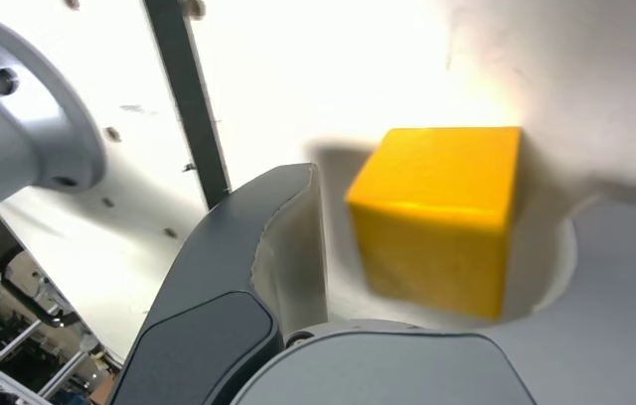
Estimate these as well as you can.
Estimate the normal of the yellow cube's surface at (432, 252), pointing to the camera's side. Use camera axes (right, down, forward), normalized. (-0.44, 0.57, -0.70)
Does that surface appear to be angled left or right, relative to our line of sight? Left.
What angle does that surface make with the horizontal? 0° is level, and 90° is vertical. 3°.
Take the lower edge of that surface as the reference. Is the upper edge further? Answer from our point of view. No.
